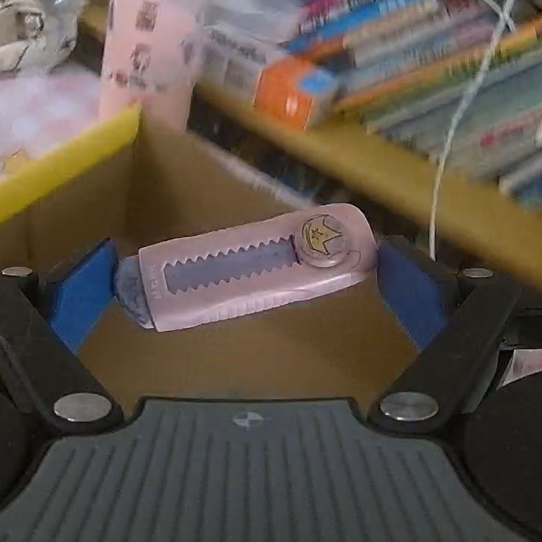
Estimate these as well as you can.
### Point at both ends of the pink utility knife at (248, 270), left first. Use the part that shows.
(120, 298) and (376, 236)

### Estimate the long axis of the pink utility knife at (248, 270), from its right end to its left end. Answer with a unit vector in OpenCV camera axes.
[-0.96, 0.24, -0.14]

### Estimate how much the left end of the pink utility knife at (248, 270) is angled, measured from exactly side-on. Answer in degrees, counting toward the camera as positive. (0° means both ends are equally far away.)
6

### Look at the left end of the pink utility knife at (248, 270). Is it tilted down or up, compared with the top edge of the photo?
Down

